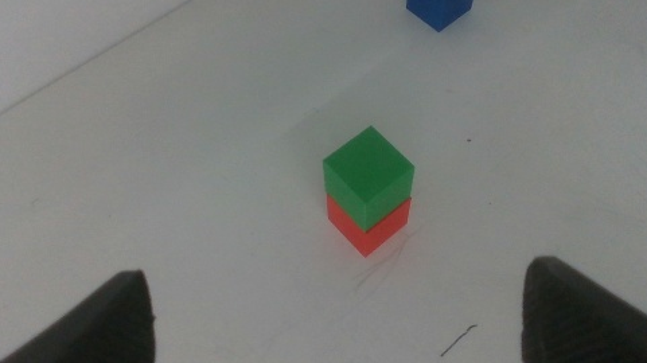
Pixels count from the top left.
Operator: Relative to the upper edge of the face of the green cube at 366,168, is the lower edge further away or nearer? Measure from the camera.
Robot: nearer
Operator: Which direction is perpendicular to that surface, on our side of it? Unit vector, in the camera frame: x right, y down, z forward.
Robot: [-0.06, -0.40, -0.92]
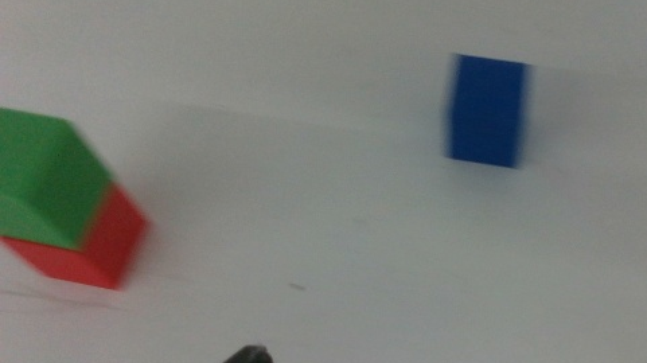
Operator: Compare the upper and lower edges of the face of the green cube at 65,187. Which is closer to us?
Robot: the upper edge
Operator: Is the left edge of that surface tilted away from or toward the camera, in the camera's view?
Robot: toward the camera
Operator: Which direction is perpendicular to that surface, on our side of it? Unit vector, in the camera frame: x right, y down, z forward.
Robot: [0.91, 0.22, -0.35]
